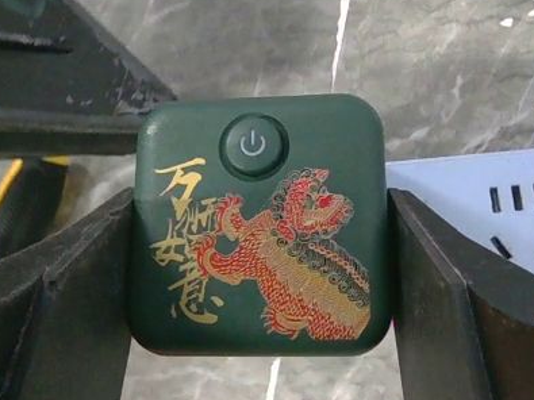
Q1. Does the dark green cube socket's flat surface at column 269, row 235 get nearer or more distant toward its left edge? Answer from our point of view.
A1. More distant.

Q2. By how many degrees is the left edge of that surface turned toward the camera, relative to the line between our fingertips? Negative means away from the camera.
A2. -6

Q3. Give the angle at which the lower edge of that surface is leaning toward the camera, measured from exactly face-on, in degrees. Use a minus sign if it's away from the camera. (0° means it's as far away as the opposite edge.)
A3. 5

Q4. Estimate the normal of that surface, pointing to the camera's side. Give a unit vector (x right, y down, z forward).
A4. x=-0.15, y=-0.15, z=-0.98

